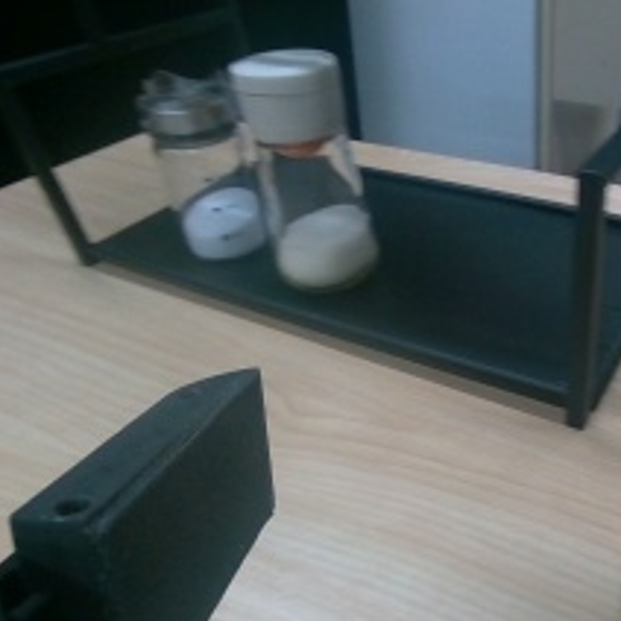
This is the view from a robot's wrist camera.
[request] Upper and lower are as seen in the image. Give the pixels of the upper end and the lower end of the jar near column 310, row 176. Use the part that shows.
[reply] column 275, row 51 and column 342, row 288
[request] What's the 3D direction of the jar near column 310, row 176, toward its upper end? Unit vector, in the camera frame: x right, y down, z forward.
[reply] x=-0.26, y=-0.84, z=-0.47
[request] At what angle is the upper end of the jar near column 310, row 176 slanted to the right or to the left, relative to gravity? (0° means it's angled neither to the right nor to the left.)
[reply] 4° to the left
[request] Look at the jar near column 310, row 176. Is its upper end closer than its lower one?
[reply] yes
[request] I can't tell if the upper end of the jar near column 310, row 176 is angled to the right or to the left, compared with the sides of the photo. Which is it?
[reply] to the left
